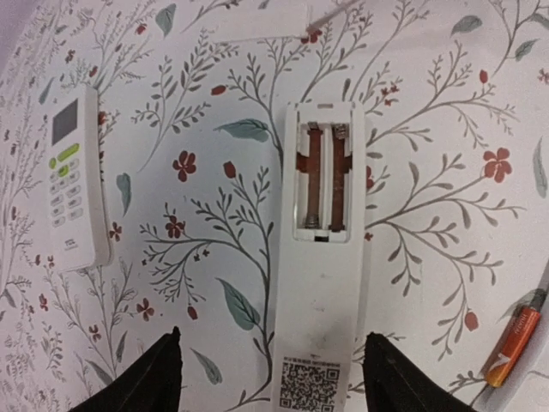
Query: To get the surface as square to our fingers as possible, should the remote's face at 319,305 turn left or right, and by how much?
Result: turn it 18° right
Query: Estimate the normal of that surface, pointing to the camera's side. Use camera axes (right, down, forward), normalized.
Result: x=-0.27, y=-0.07, z=-0.96
